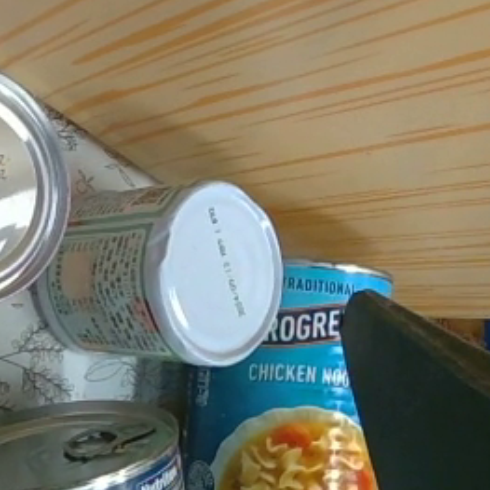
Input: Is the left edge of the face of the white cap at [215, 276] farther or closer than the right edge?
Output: closer
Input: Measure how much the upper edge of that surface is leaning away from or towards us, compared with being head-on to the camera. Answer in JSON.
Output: {"direction": "away", "degrees": 1}
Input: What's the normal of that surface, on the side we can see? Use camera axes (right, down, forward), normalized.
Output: (0.75, -0.04, -0.66)
